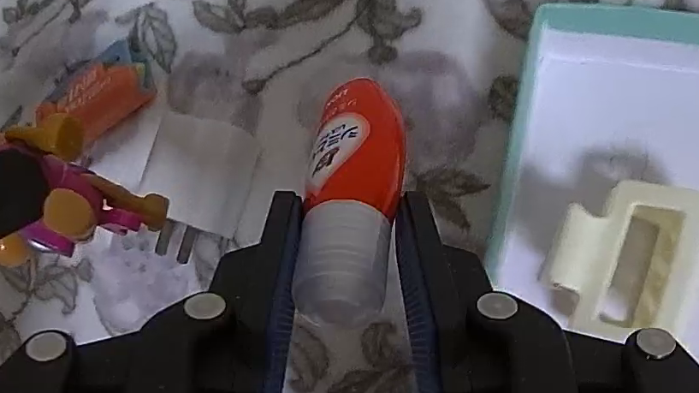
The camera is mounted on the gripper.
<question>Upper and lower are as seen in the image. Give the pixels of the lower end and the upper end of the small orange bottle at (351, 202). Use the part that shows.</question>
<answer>(331, 324) and (370, 79)</answer>
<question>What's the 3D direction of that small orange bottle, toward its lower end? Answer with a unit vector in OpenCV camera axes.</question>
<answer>(-0.13, 0.82, -0.56)</answer>
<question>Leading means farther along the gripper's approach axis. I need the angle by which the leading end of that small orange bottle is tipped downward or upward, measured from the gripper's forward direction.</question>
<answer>Up by 27 deg</answer>
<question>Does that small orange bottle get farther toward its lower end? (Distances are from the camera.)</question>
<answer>No</answer>
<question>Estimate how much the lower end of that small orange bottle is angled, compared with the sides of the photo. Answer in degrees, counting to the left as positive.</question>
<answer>9</answer>
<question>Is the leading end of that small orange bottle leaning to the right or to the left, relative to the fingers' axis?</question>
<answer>Right</answer>
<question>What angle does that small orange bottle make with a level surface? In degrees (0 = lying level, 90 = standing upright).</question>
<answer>21 deg</answer>
